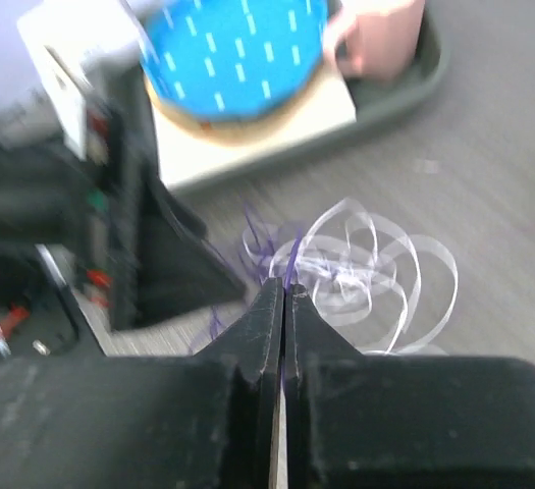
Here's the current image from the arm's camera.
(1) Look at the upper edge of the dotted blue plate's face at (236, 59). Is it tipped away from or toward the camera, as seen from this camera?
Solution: away
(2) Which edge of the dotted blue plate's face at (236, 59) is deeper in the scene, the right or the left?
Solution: the left edge
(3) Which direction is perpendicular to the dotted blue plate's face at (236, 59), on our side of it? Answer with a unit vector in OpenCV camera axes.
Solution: [-0.22, -0.31, -0.92]
